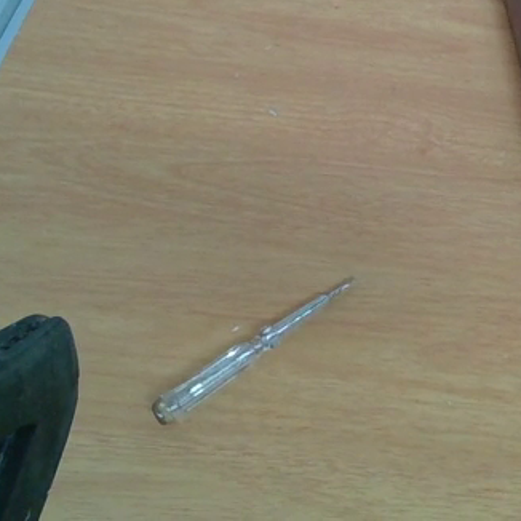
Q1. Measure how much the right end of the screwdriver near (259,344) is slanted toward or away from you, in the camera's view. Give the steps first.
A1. Ends: right (352,278); left (156,417)
Axis, left to right (right, down, forward): x=0.83, y=-0.53, z=0.18
Result: away from me by 7 deg

